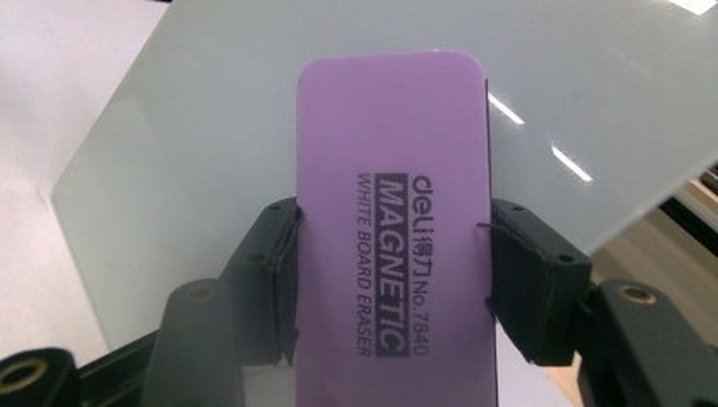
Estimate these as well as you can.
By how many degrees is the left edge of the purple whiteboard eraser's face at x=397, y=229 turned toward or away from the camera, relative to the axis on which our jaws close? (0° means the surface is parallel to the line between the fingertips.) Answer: 6° away from the camera
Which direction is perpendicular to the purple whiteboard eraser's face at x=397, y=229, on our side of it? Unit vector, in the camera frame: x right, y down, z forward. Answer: (-0.10, -0.12, -0.99)
